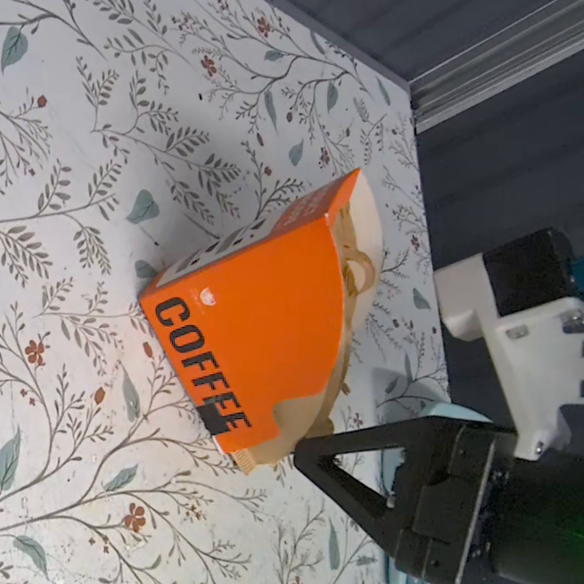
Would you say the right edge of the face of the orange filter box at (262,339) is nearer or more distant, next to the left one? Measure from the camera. nearer
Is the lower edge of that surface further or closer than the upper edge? further
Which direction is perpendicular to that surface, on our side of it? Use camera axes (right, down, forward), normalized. x=-0.28, y=0.43, z=-0.86
